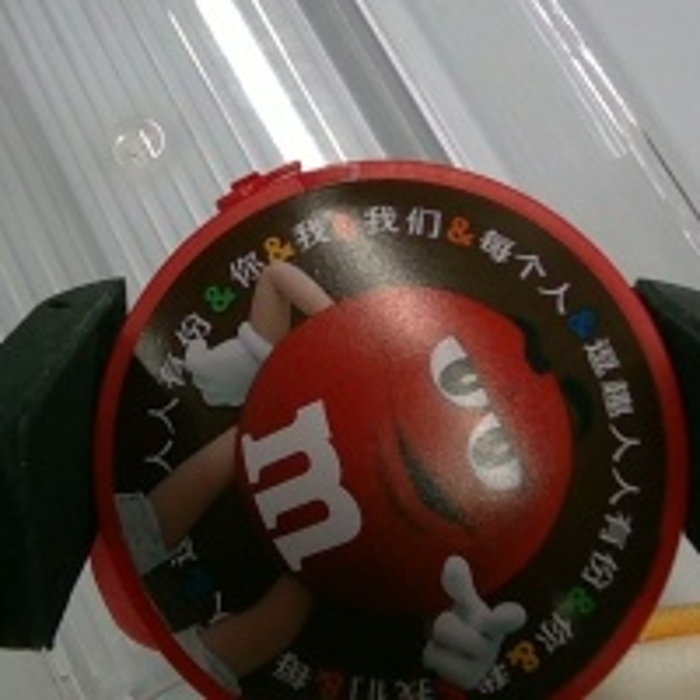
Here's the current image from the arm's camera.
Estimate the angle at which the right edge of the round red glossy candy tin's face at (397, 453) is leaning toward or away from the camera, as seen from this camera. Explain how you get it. Normal (right, down, forward): x=0.02, y=0.00, z=-1.00
Result: 4 deg away.
